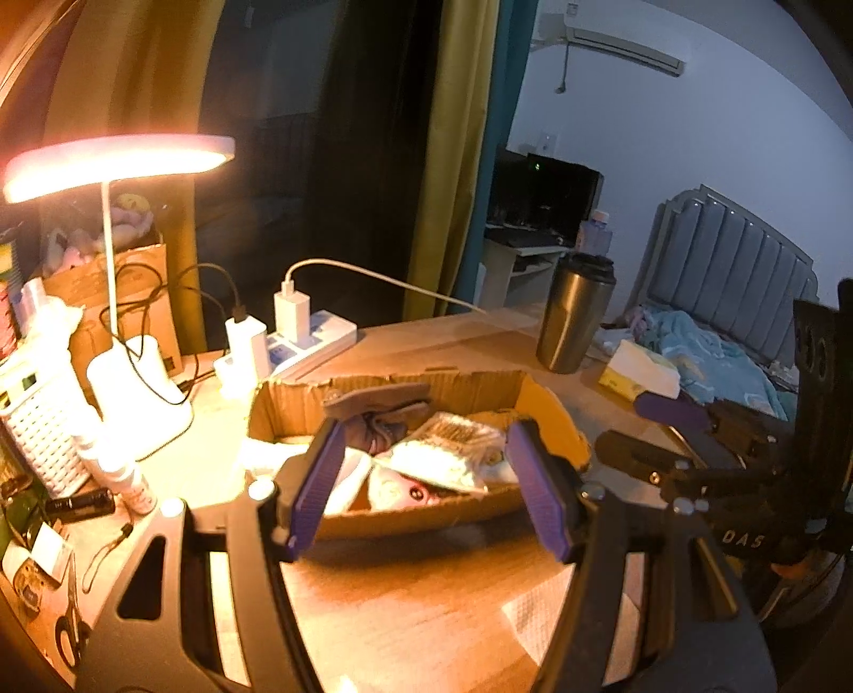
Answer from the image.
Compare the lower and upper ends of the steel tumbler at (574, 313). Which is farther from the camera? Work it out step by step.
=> Ends: lower (553, 372); upper (592, 252)
Axis, upper to lower (right, down, forward): (-0.10, 0.83, 0.55)
Result: The lower end.
